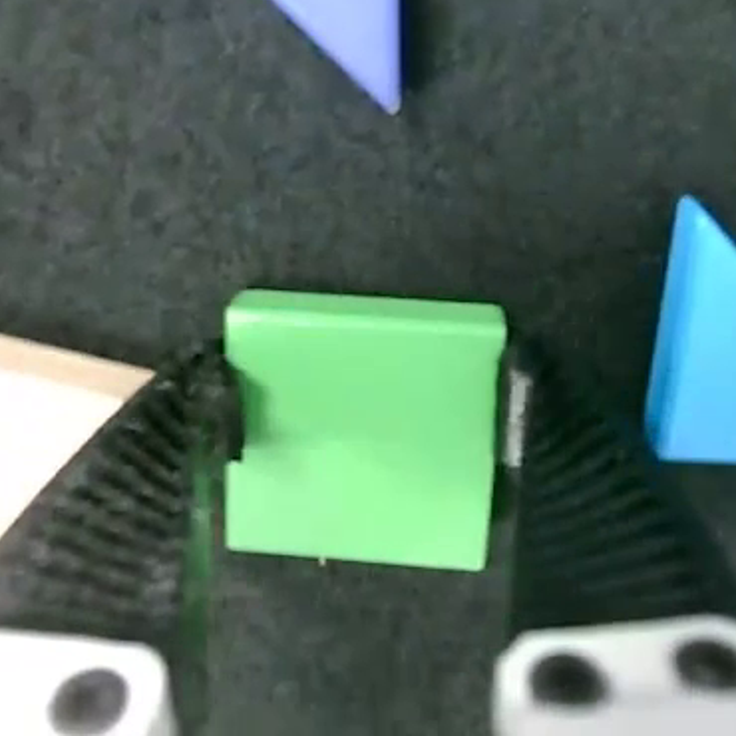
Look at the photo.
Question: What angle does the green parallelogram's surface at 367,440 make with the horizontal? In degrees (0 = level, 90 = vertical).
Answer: 3°

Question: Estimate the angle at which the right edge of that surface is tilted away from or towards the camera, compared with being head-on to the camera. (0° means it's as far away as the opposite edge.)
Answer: towards by 5°

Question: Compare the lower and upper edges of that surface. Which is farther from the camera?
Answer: lower

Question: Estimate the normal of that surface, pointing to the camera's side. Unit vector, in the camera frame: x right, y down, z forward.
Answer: x=-0.08, y=0.44, z=-0.89

